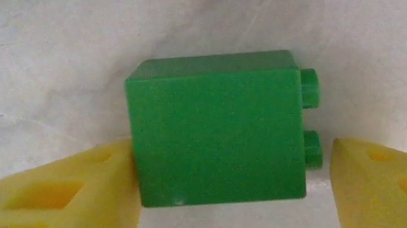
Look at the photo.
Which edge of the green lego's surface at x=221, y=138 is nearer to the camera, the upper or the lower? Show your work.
Normal (right, down, forward): x=-0.10, y=0.35, z=-0.93
Result: Upper.
